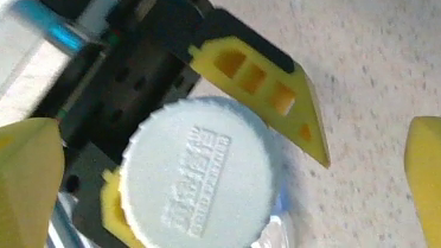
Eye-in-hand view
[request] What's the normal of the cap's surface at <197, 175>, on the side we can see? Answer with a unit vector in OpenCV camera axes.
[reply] [-0.10, 0.00, -1.00]
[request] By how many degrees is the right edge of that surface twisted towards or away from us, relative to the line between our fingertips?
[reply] Towards by 4 degrees.
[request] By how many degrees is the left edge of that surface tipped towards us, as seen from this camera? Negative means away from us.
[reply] -8
